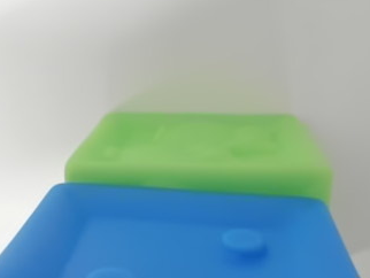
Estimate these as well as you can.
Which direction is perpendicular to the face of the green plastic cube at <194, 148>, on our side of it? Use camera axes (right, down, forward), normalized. x=0.02, y=-0.97, z=-0.25
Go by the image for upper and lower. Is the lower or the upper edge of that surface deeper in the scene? upper
